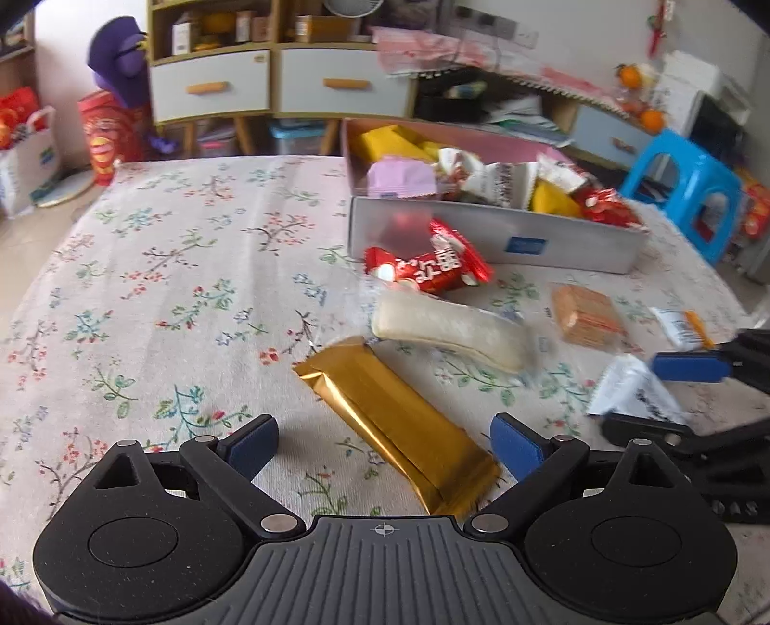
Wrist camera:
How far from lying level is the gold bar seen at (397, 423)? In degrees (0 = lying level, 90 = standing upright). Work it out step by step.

Ends: right (483, 499); left (314, 344)
Axis, left to right (right, down, forward): x=0.71, y=0.59, z=-0.39
Up: x=0.11, y=-0.69, z=-0.71
Result: 3°

